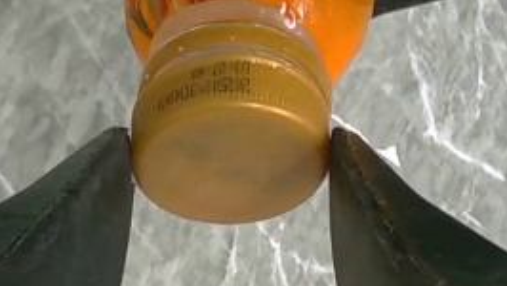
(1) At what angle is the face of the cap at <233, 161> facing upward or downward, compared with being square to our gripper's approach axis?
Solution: upward by 7 degrees
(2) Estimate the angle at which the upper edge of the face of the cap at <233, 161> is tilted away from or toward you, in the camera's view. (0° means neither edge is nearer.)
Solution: toward me by 51 degrees
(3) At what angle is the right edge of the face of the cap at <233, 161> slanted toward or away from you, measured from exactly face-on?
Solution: away from me by 2 degrees
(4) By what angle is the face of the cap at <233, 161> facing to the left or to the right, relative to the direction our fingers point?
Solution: to the right by 3 degrees
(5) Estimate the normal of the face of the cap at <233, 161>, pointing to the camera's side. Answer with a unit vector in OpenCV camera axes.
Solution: (0.04, 0.76, -0.64)
